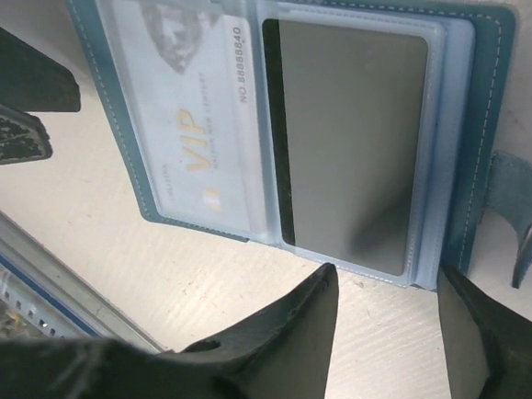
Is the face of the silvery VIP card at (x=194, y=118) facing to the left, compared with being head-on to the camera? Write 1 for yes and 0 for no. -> 1
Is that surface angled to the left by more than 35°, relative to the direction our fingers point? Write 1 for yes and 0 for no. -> 0
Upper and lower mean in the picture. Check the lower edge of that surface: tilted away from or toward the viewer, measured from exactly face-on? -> Away.
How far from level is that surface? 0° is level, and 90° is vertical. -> 0°.
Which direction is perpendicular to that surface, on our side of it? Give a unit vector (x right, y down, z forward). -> x=-0.55, y=0.45, z=-0.71
